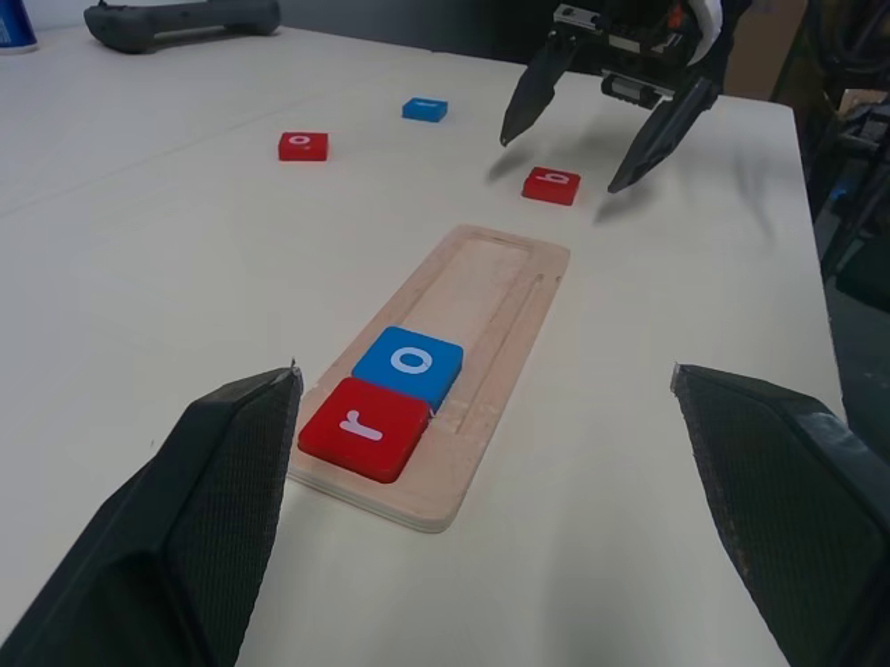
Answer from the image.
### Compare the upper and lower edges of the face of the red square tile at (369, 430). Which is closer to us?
The lower edge.

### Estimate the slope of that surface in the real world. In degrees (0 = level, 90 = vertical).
3 degrees.

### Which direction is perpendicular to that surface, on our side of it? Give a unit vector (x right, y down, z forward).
(0.05, -0.76, -0.65)

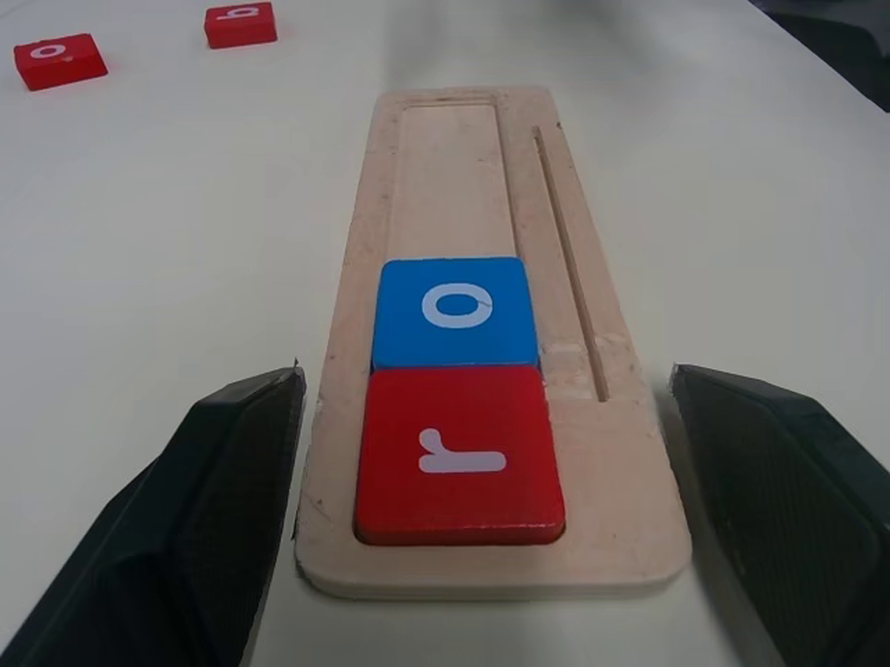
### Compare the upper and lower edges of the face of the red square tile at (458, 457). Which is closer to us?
The lower edge.

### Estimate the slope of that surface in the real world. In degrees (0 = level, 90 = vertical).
4 degrees.

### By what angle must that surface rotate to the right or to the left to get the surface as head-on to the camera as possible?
Turn it to the right by 2 degrees.

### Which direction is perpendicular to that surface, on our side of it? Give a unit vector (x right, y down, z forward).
(-0.04, -0.66, -0.75)

